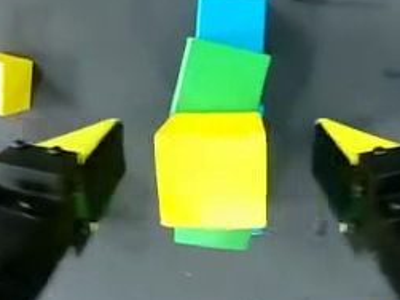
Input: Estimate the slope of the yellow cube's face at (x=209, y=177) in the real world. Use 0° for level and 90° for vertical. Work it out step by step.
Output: Normal (right, down, forward): [-0.13, 0.31, -0.94]
Up: [-0.12, 0.33, -0.94]
Result: 2 deg.
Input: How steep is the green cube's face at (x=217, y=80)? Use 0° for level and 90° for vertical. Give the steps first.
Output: Normal (right, down, forward): [-0.12, 0.34, -0.93]
Up: [-0.12, 0.33, -0.94]
Result: 1 deg.
